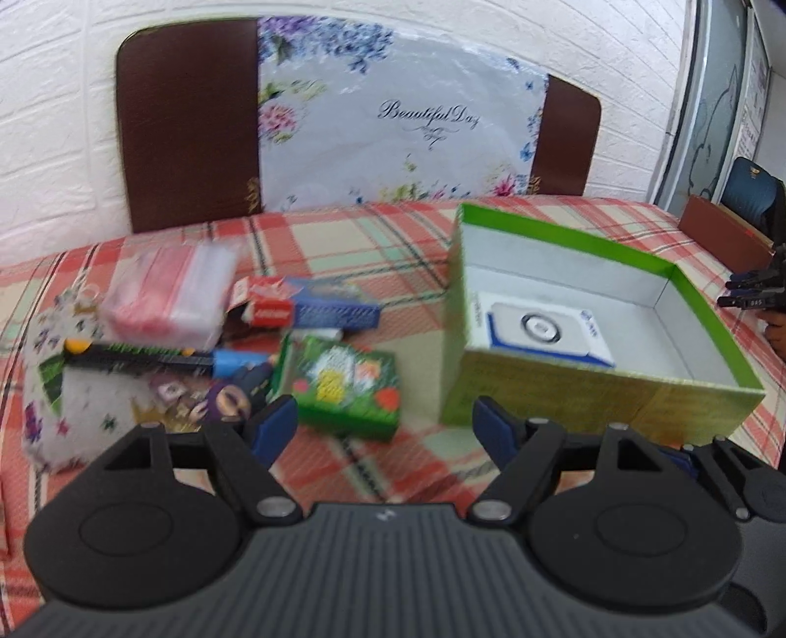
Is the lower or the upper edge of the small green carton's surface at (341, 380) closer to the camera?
Lower.

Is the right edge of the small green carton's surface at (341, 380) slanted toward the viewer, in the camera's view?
No.

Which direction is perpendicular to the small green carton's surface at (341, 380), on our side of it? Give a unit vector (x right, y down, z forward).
x=0.29, y=-0.77, z=-0.57

